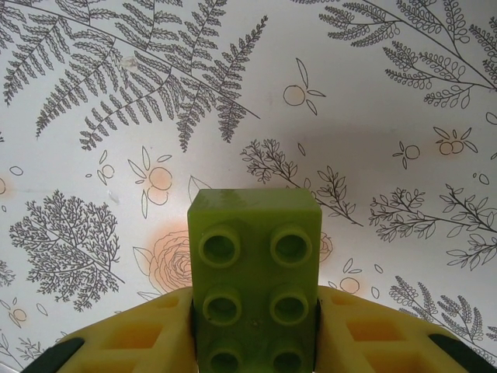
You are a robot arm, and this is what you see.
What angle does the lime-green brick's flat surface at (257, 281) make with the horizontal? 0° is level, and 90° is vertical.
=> 7°
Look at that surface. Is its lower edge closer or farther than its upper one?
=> farther
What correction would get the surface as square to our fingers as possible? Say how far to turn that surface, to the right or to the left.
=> 0°
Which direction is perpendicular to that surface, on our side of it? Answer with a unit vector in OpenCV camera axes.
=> (-0.01, 0.17, -0.99)
